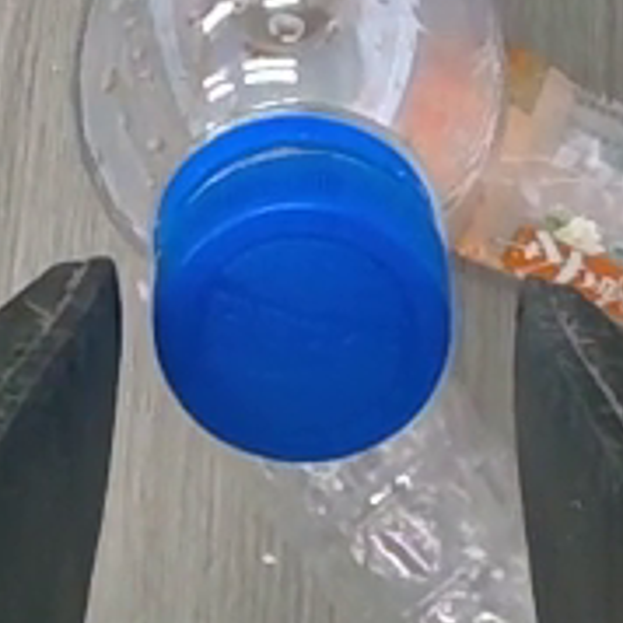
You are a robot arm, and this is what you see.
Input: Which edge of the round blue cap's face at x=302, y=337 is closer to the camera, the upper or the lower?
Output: upper
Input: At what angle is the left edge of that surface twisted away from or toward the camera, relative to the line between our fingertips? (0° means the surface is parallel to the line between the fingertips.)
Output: toward by 4°
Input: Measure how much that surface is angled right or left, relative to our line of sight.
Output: right by 3°
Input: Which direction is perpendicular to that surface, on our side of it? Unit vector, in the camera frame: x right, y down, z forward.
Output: (0.06, 0.37, -0.93)
